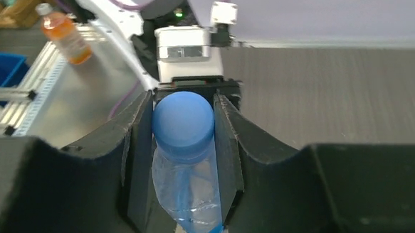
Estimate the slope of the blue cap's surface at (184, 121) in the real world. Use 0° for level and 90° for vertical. 13 degrees
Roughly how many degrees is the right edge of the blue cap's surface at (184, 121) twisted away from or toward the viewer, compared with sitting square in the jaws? 0 degrees
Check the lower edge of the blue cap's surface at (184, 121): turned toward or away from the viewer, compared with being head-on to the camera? toward the viewer
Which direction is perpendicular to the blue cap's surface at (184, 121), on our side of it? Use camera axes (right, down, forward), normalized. [0.06, -0.39, -0.92]
